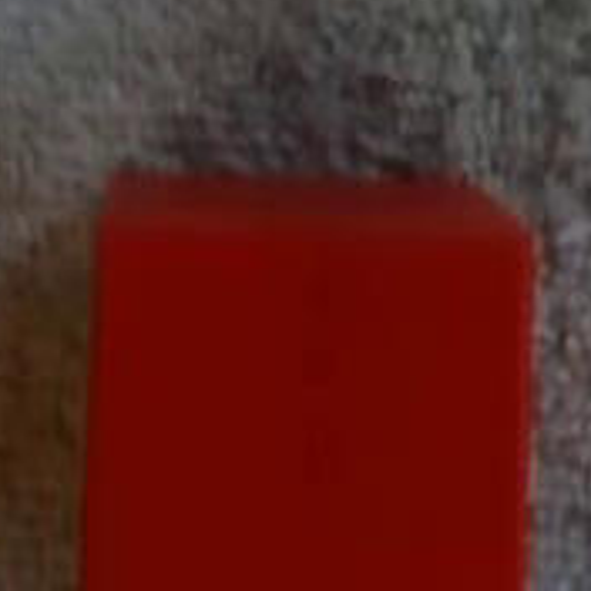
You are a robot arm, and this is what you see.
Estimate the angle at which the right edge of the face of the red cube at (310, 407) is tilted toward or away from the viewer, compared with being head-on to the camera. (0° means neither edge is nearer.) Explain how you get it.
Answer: Normal (right, down, forward): (0.06, 0.12, -0.99)
Result: 4° away
